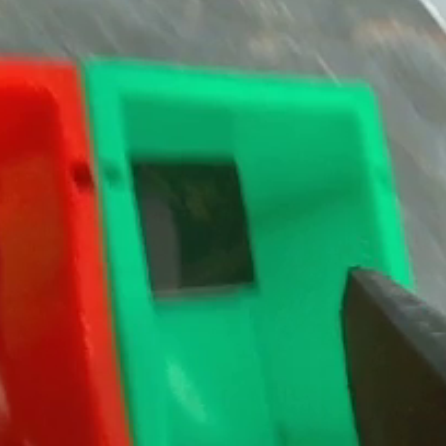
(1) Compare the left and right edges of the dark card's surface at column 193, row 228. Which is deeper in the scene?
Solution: Right.
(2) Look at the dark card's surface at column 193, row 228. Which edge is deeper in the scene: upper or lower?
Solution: Upper.
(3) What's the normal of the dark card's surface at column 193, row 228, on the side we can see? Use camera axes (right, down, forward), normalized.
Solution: (0.56, -0.18, -0.81)
